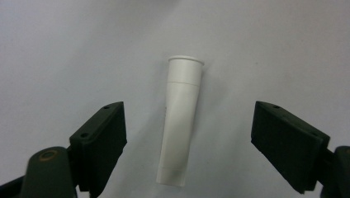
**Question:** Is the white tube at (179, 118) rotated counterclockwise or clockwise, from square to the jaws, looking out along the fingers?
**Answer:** Clockwise.

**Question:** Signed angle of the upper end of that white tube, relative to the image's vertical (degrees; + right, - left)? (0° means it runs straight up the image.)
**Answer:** 8

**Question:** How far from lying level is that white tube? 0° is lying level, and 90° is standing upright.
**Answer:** 3 degrees.

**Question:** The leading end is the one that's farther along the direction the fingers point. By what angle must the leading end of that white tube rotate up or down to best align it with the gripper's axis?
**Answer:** Turn it down by 72 degrees.

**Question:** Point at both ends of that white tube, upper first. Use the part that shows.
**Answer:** (188, 56) and (170, 185)

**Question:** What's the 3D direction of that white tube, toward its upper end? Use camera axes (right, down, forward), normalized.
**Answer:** (0.14, -0.99, 0.01)

